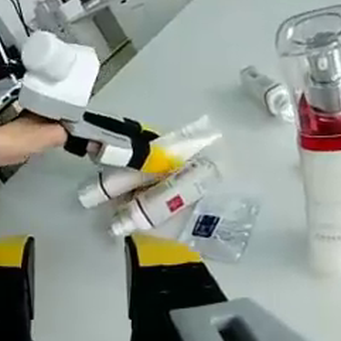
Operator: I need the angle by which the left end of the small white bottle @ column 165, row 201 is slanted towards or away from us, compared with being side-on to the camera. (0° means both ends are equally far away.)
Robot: away by 4 degrees
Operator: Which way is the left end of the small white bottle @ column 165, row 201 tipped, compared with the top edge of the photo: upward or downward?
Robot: down
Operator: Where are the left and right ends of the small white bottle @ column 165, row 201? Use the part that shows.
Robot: column 110, row 230 and column 217, row 168
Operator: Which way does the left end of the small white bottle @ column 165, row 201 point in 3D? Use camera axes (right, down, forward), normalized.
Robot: [-0.85, 0.52, 0.00]
